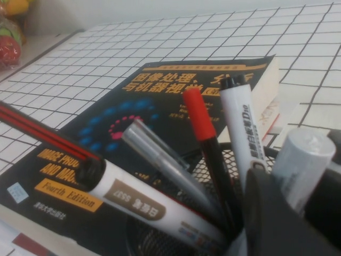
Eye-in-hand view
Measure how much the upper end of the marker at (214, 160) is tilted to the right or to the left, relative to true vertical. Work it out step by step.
Ends: upper (190, 88); lower (240, 236)
Axis, lower to upper (right, down, forward): x=-0.33, y=-0.92, z=-0.22
Up: x=-0.27, y=-0.80, z=-0.54
Result: to the left by 3 degrees
